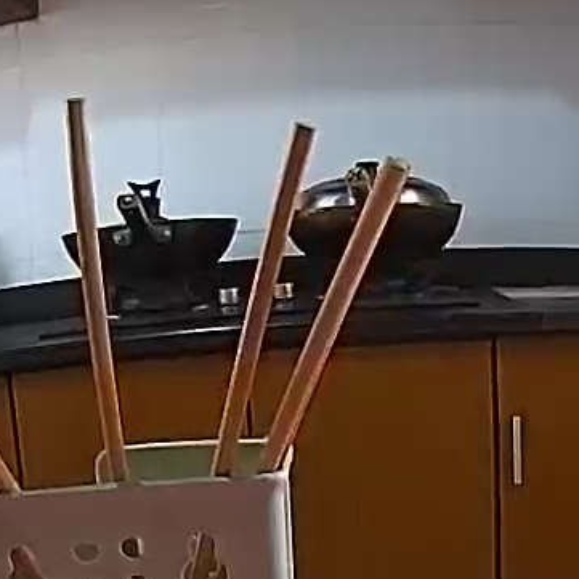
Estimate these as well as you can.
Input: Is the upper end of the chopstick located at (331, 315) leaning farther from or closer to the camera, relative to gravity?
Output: Closer.
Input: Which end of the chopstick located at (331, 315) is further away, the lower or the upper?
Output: Lower.
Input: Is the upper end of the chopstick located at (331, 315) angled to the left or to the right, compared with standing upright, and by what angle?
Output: 25° right.
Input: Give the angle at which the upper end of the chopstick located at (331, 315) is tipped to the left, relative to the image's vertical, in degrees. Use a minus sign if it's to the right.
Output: -23
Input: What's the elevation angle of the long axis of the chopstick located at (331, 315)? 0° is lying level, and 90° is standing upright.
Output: 61°.
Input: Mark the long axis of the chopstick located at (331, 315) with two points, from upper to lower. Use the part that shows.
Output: (400, 160) and (265, 473)
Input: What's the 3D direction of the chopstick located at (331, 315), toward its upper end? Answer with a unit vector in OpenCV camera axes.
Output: (0.35, -0.89, -0.30)
